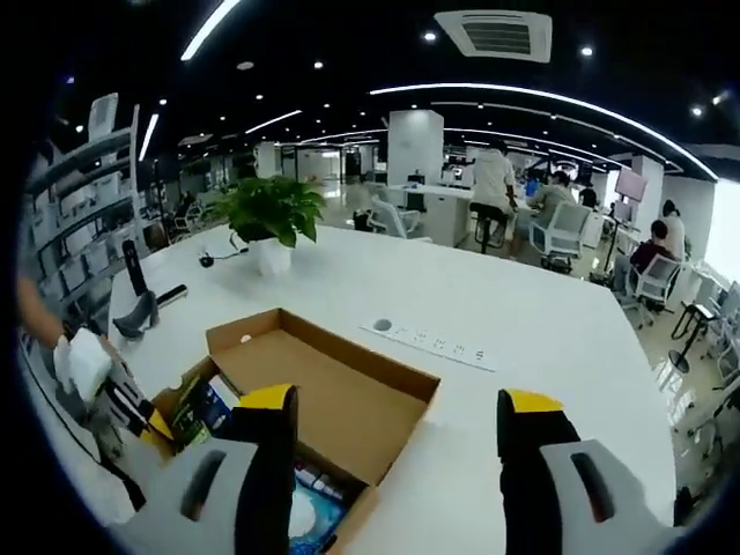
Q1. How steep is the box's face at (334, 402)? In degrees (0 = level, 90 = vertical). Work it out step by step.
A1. Normal (right, down, forward): (0.15, -0.97, -0.19)
Up: (-0.02, -0.90, -0.44)
Result: 18 degrees

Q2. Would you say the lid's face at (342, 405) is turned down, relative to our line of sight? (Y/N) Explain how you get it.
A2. Normal (right, down, forward): (0.16, -0.97, -0.18)
Result: N

